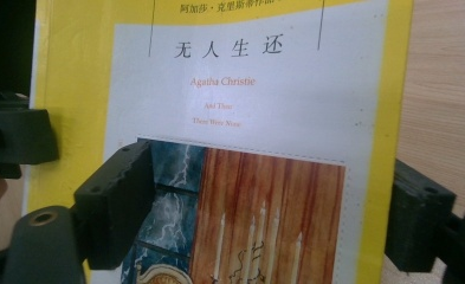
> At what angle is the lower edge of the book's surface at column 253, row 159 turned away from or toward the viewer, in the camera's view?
4° away.
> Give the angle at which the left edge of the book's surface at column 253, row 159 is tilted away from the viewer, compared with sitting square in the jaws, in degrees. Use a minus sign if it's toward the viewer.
21
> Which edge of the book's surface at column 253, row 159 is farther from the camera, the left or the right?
Left.
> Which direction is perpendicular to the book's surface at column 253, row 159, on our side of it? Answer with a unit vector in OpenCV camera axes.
(-0.32, 0.00, -0.95)
